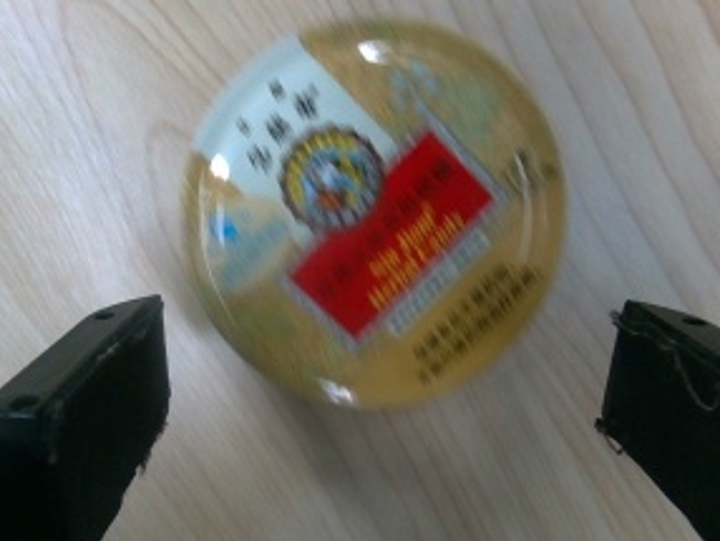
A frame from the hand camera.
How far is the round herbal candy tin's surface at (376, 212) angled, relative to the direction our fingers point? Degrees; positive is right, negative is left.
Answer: 4
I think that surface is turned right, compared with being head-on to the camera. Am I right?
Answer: yep
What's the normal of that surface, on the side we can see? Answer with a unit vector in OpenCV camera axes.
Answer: [0.12, 0.18, -0.98]
